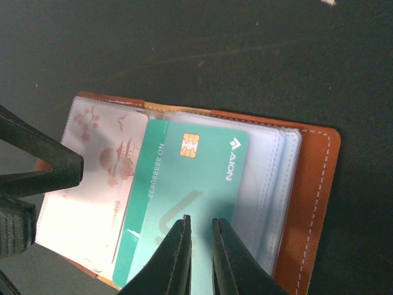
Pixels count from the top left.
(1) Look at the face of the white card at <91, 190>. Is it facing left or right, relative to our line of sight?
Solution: Left
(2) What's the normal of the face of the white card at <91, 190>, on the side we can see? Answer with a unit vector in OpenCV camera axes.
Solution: (-0.35, -0.15, -0.93)
